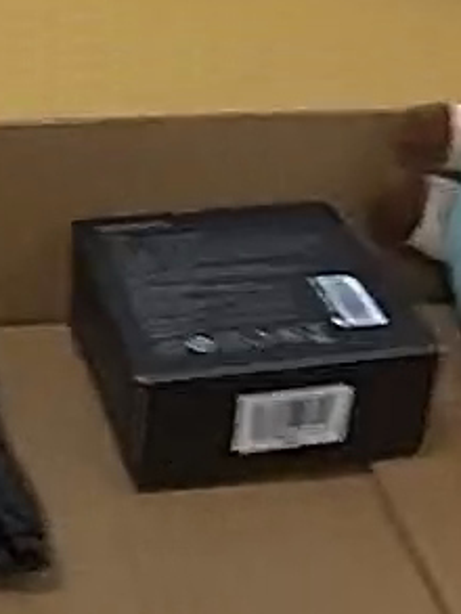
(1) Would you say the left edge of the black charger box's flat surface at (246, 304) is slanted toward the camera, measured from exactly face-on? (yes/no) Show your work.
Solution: Normal (right, down, forward): x=0.09, y=-0.84, z=-0.53
Result: Yes.
